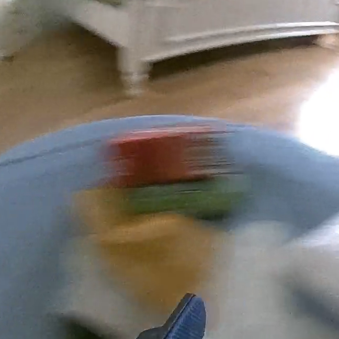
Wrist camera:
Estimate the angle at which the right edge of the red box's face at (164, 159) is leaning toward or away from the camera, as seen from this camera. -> 1° away
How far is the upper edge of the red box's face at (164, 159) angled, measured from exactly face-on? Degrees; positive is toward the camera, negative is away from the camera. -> 10
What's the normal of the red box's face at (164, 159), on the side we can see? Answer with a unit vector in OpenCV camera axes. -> (0.03, 0.20, -0.98)
